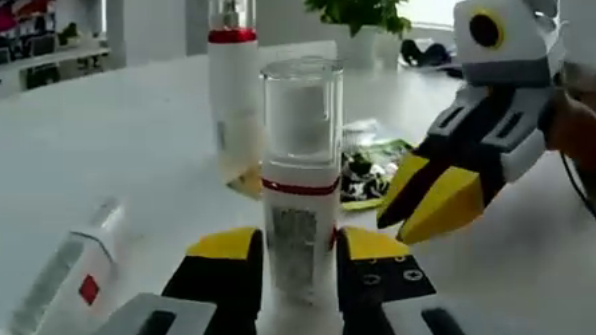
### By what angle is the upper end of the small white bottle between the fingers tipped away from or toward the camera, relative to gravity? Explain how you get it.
Ends: upper (304, 57); lower (298, 302)
Axis, lower to upper (right, down, forward): (0.02, -0.91, -0.42)
Up: (0.01, -0.87, -0.50)
Result: 5 deg away from the camera

